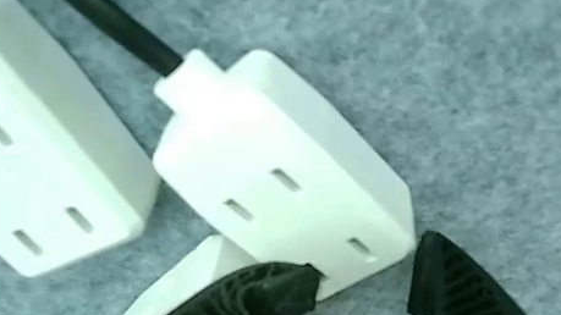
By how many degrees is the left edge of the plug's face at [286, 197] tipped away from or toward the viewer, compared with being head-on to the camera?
6 degrees away
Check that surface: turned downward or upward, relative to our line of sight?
Down
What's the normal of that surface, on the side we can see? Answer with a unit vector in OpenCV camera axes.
(-0.10, 0.54, -0.84)
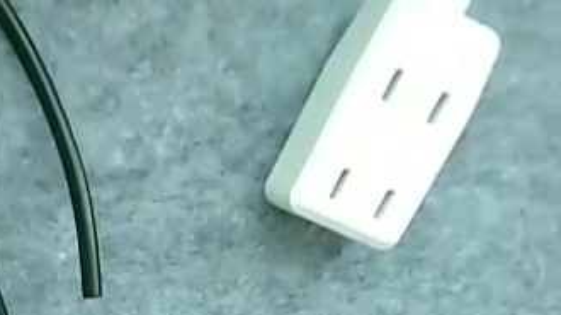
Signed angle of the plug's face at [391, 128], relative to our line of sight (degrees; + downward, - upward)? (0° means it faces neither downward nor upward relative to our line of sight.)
4
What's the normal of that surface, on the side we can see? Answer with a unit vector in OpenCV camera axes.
(0.32, 0.07, -0.95)
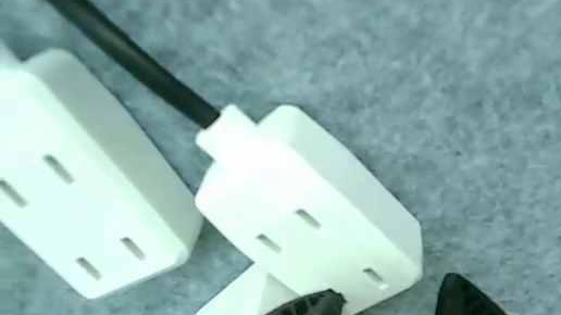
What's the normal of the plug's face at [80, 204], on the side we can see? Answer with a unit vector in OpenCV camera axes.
(-0.04, 0.48, -0.87)
